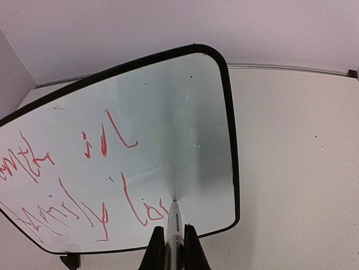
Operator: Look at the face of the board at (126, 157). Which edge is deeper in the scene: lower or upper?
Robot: lower
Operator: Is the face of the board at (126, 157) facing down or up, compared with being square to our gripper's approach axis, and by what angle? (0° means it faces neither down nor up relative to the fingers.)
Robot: down by 4 deg
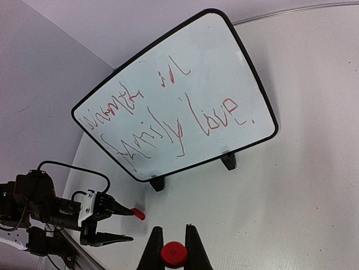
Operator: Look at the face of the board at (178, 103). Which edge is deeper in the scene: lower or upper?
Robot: lower
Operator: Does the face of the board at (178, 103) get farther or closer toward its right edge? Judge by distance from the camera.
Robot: closer
